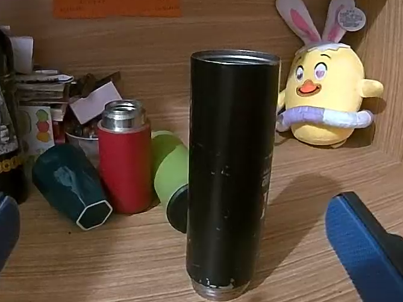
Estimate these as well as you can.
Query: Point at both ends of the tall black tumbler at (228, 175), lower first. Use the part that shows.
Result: (216, 301) and (235, 49)
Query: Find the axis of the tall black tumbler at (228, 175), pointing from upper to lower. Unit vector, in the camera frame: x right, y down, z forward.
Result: x=-0.03, y=0.92, z=0.39
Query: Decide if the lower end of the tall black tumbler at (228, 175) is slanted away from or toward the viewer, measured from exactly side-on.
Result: away
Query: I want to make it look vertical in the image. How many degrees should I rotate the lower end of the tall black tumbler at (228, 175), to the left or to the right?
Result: turn it 4 degrees right
